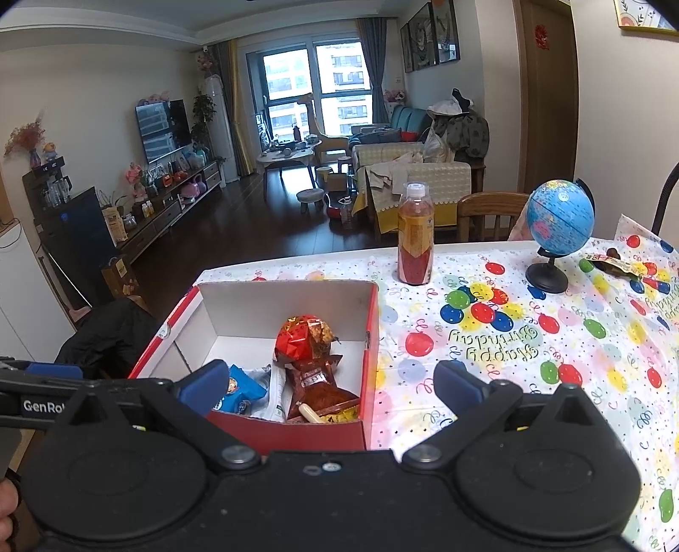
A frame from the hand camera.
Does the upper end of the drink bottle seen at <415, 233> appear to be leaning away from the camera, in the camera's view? No
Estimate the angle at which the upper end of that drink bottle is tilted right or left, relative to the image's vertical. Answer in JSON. {"direction": "right", "degrees": 1}
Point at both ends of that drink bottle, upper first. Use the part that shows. <416, 182> and <413, 285>
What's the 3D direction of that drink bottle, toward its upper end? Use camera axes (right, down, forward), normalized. (-0.06, -0.89, -0.45)
